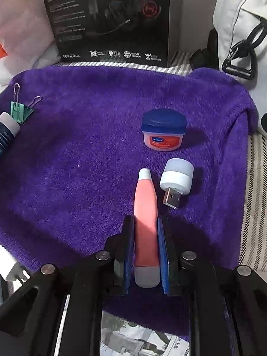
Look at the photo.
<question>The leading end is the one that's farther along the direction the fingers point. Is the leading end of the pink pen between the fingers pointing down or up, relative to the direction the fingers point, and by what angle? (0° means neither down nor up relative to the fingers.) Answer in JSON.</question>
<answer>{"direction": "up", "degrees": 41}</answer>
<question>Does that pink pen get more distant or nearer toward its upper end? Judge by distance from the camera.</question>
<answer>More distant</answer>
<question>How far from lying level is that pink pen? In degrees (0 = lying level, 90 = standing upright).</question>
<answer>7°</answer>
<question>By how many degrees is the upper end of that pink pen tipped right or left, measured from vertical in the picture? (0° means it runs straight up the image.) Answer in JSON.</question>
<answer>{"direction": "left", "degrees": 2}</answer>
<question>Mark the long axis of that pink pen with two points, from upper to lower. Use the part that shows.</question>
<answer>(144, 168) and (148, 287)</answer>
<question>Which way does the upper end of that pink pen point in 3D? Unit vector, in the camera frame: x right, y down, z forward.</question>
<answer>[0.01, -0.84, 0.55]</answer>
